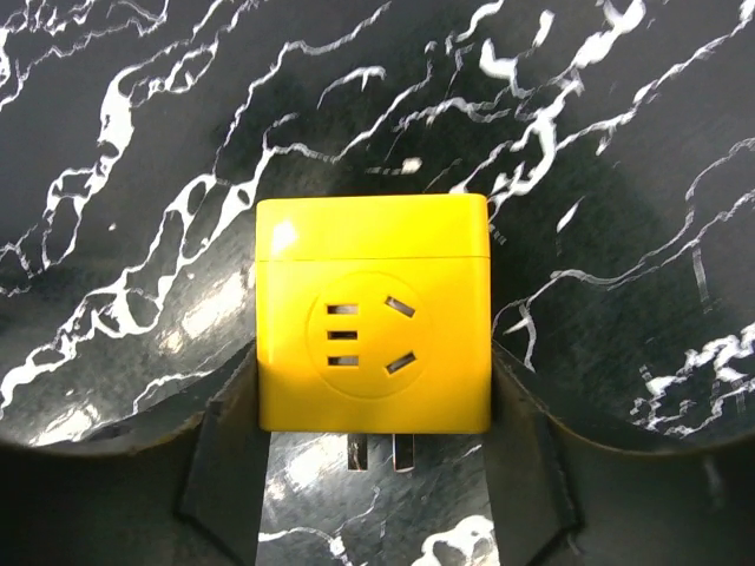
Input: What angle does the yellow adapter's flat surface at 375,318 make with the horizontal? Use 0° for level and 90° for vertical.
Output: 3 degrees.
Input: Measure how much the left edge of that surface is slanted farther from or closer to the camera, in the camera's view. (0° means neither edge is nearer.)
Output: Farther by 5 degrees.
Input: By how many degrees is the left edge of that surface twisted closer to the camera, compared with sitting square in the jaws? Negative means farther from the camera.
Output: -4
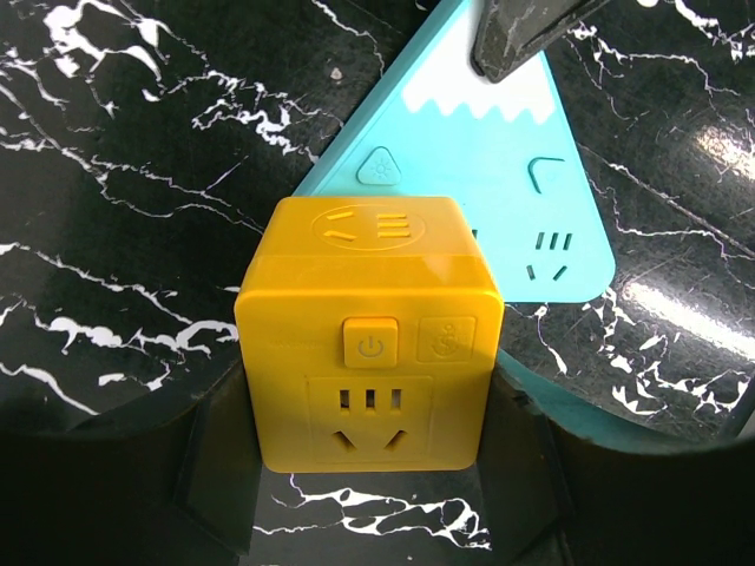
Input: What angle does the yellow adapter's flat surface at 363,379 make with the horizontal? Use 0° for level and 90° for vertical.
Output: 19 degrees.
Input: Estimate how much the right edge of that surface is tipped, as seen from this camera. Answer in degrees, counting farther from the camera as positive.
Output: 0
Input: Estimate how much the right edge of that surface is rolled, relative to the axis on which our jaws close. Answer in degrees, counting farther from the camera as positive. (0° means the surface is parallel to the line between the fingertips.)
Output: 2
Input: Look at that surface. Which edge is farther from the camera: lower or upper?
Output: Lower.
